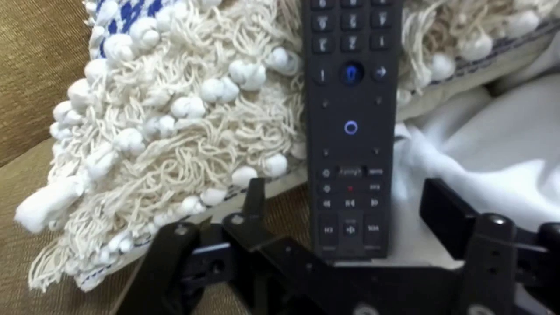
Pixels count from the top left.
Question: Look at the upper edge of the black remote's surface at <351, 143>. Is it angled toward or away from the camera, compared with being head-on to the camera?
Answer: Toward.

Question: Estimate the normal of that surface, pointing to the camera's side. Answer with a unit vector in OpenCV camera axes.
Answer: (-0.10, 0.28, -0.95)

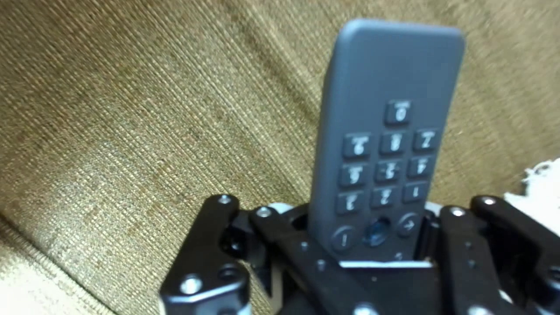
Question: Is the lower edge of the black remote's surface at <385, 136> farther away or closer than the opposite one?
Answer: Farther away.

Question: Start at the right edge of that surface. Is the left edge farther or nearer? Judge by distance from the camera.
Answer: Nearer.

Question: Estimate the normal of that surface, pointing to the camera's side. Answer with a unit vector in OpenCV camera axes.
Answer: (0.23, 0.37, -0.90)

